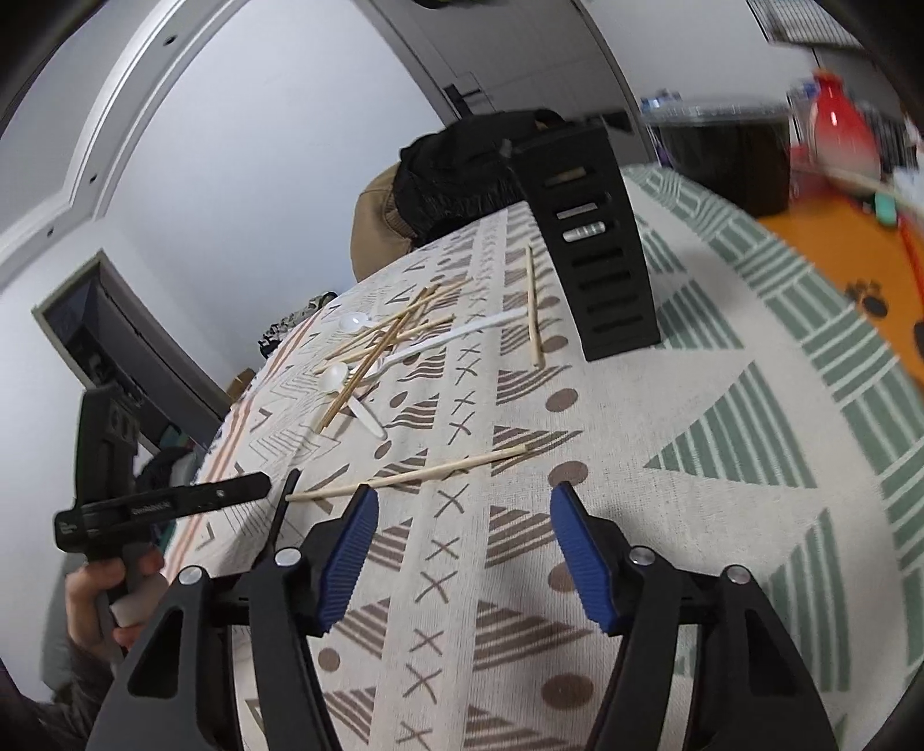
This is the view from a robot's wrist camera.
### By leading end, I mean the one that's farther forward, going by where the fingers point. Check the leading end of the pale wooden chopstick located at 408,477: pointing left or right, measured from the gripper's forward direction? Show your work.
Ends: left 287,499; right 528,448
Axis, right to left (right, down, forward): [-0.87, 0.31, 0.39]
Fingers: [0.00, -0.20, 0.98]
Result: Left

